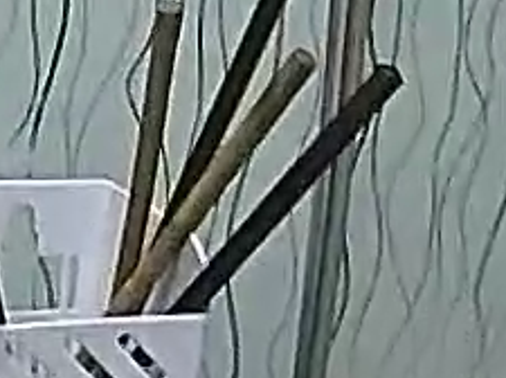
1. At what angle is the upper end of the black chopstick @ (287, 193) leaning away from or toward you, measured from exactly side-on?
20° toward
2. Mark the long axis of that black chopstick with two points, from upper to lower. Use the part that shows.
(396, 67) and (177, 318)
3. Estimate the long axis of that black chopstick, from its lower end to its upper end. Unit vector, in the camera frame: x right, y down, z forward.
[0.61, -0.71, -0.35]
